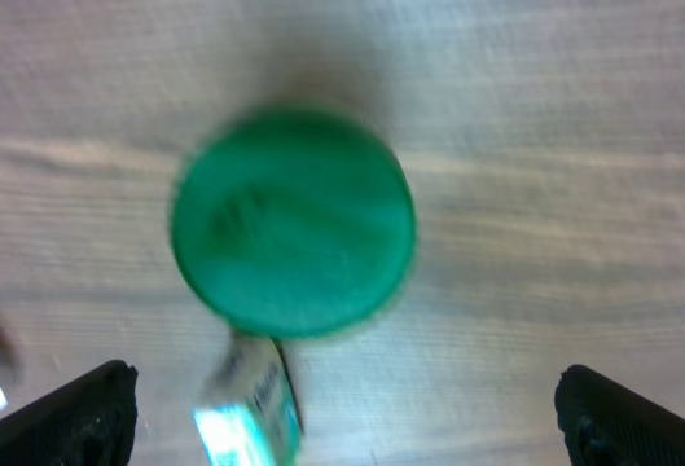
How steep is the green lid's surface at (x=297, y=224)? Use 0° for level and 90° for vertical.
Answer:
2 degrees.
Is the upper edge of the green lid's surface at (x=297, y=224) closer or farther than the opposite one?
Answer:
Closer.
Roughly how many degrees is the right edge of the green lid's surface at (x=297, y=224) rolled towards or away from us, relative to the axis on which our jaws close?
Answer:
Away from us by 3 degrees.
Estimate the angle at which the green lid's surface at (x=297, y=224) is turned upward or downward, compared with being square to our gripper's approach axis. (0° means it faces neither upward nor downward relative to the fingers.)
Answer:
Upward by 6 degrees.
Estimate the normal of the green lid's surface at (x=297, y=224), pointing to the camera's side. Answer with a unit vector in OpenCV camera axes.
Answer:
x=0.01, y=0.32, z=-0.95
